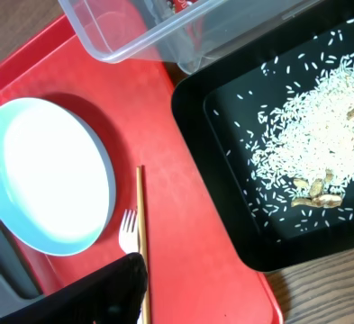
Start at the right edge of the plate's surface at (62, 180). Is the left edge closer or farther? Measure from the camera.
Farther
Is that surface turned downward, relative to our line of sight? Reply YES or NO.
YES
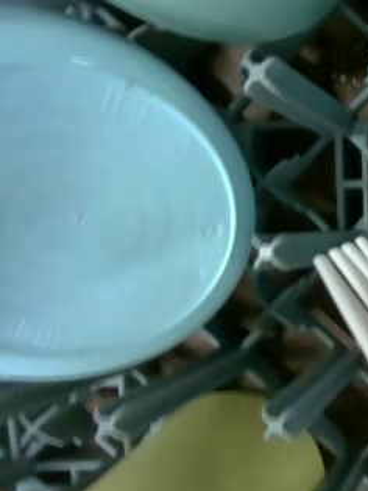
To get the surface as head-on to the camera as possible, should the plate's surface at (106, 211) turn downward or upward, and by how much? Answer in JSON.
{"turn": "up", "degrees": 7}
